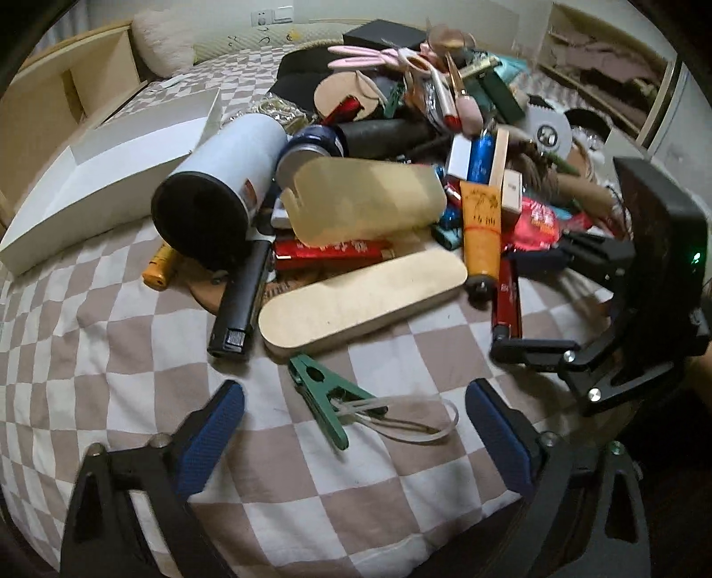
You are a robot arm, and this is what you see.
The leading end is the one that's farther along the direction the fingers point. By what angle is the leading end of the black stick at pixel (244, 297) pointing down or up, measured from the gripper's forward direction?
up by 42 deg

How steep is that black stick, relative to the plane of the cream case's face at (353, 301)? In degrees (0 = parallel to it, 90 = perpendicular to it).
2 deg

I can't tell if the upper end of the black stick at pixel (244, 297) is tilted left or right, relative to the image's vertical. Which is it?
right

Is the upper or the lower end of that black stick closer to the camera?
lower

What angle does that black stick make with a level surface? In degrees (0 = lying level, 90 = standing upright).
4 deg

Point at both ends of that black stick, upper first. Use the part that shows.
(269, 237) and (222, 359)

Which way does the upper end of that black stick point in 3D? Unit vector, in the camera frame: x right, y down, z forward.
[0.11, -0.80, 0.59]

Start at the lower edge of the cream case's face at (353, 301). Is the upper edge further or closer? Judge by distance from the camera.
further

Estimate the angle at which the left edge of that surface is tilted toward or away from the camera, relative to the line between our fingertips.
toward by 4 deg

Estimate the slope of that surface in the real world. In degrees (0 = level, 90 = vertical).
2 deg

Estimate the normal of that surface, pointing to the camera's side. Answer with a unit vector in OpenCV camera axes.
[0.10, -0.55, -0.83]

